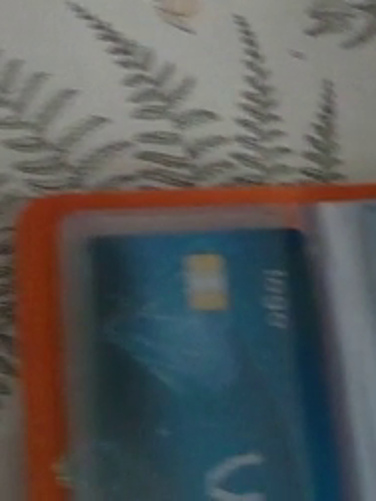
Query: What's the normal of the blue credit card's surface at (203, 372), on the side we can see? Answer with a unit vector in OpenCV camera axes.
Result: x=0.50, y=-0.05, z=-0.86
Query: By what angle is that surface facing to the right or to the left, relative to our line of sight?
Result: 31° right
